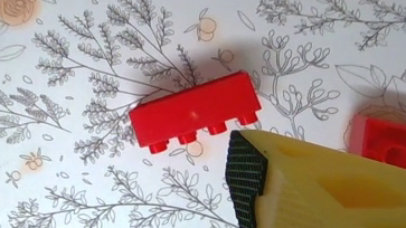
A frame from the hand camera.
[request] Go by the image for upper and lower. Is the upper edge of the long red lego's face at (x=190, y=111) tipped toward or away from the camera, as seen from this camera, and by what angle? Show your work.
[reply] Normal (right, down, forward): x=0.00, y=0.09, z=-1.00
Result: 5 degrees toward
